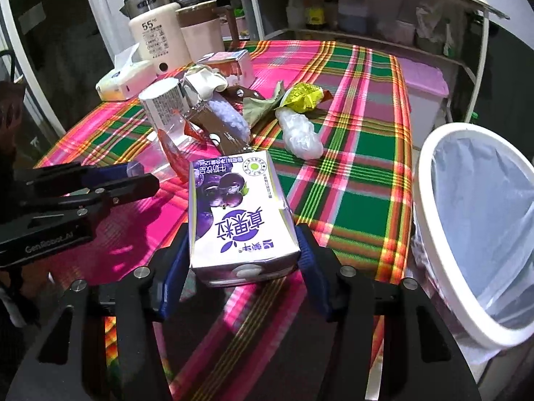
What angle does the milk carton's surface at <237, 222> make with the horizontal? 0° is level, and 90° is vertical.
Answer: 9 deg.
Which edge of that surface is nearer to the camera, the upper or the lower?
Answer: Lower.
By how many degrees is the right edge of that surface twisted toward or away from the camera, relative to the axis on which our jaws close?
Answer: Toward by 3 deg.
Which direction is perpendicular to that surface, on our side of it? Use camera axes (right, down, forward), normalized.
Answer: x=0.04, y=-0.58, z=-0.81
